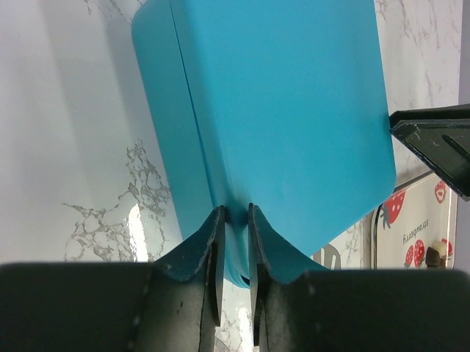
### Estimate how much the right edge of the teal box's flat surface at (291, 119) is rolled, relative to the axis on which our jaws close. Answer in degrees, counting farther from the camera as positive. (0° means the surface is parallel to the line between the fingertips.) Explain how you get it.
Normal (right, down, forward): (0.59, 0.02, -0.81)
Line between the fingertips: (1.00, -0.01, -0.02)
Result: 37

